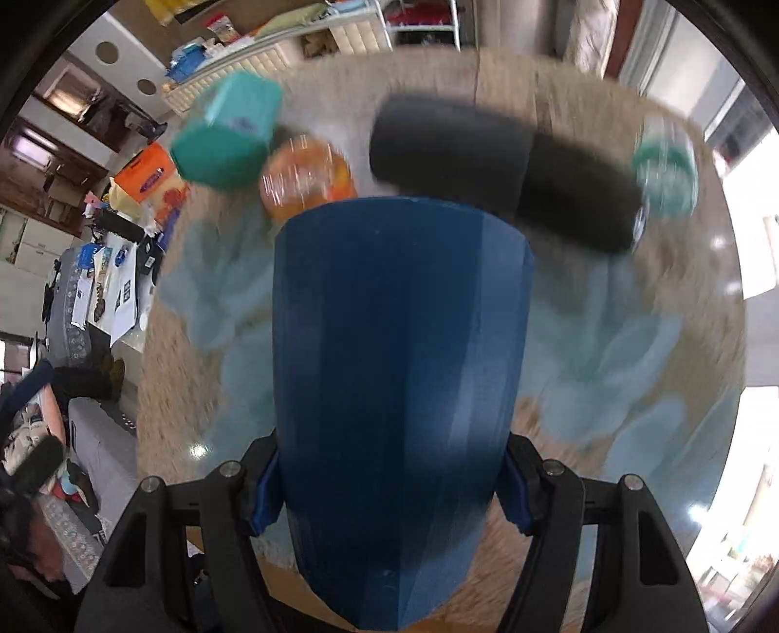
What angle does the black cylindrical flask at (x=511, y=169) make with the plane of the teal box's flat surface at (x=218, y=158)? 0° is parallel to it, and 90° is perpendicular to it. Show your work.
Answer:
Ends: right (x=640, y=231); left (x=370, y=135)
Axis, left to right (right, down, forward): [0.93, 0.32, -0.17]
Other normal: [0.02, 0.98, -0.20]
Result: 22°.
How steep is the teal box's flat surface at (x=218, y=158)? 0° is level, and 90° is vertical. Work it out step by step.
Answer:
Normal (right, down, forward): [0.02, 0.98, -0.20]
Up: [-0.21, -0.18, -0.96]
Result: 89°.
